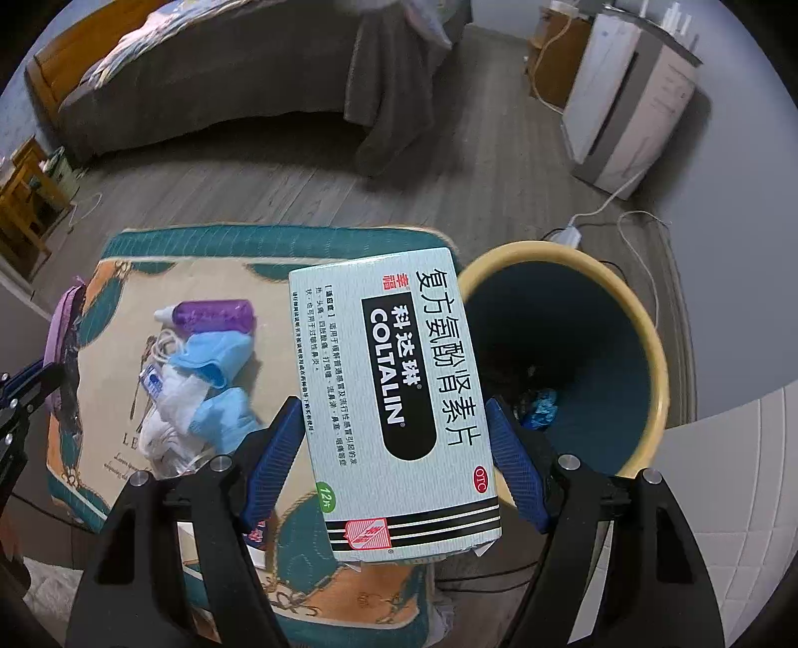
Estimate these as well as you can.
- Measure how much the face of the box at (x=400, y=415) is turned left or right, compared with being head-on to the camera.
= 0°
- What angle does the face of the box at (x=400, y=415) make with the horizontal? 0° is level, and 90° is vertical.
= 11°
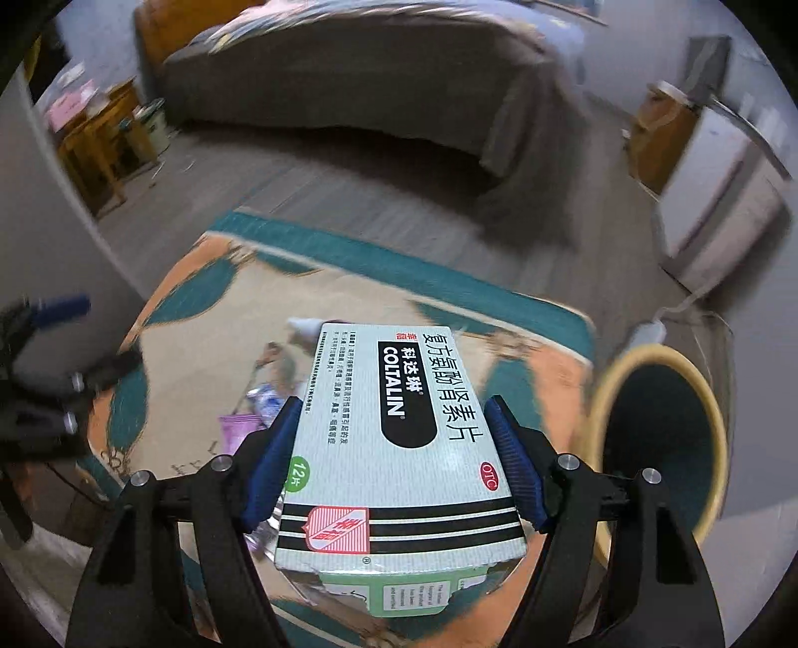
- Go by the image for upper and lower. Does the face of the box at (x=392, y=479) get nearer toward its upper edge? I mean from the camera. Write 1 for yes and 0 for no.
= 0
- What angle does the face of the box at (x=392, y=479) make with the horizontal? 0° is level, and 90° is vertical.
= 32°
